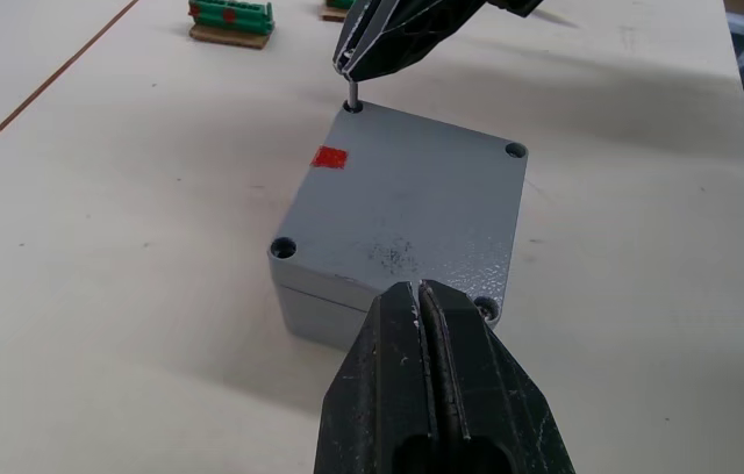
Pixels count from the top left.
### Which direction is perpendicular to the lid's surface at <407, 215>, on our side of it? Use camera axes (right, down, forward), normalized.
(0.08, -0.56, -0.82)

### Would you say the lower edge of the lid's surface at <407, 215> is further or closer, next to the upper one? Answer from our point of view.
closer

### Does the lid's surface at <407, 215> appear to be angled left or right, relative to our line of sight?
right

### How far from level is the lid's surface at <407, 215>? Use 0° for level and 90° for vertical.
1 degree

